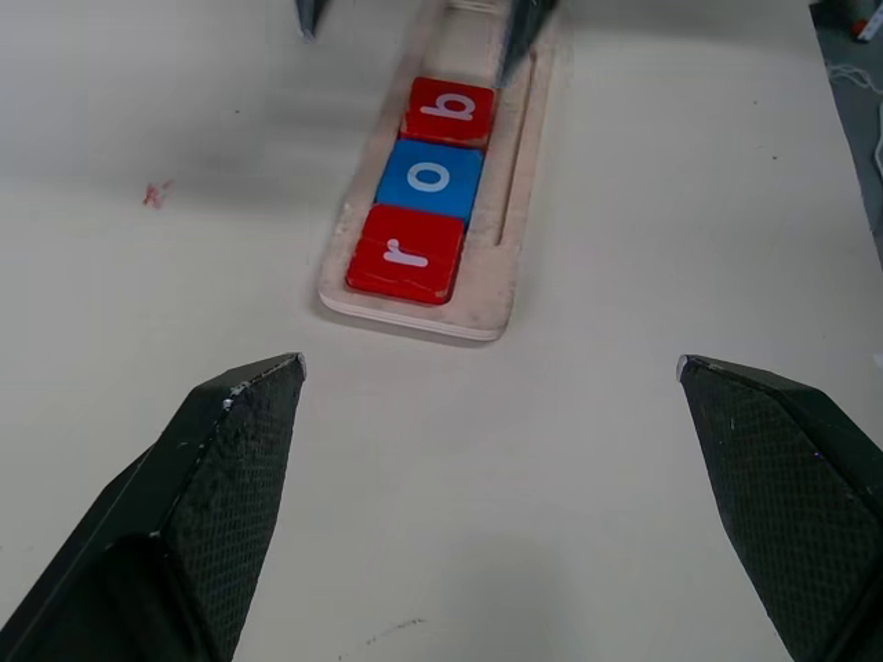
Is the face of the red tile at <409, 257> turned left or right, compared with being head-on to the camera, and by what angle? 0°
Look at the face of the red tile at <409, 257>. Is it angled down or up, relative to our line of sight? up
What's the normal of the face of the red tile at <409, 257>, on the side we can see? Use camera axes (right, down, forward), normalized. (0.06, -0.45, -0.89)
